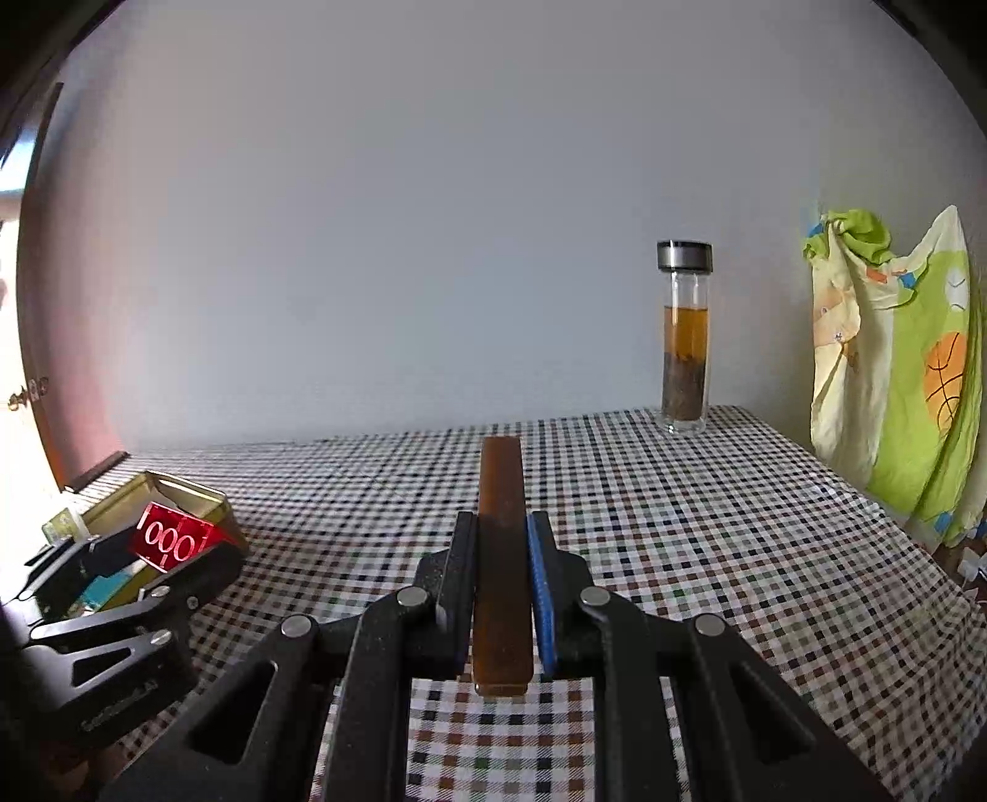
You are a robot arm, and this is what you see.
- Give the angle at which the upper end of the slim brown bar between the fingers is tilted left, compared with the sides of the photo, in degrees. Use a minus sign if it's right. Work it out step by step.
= Ends: upper 501,436; lower 504,696
Result: 1
